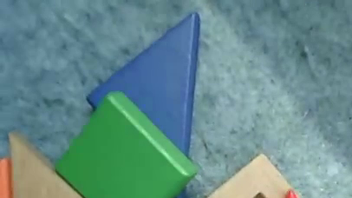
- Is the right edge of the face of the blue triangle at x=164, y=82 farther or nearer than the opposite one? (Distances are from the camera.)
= Nearer.
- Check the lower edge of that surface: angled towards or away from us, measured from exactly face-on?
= Towards us.
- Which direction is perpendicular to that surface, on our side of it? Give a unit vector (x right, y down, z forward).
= [-0.14, -0.20, -0.97]
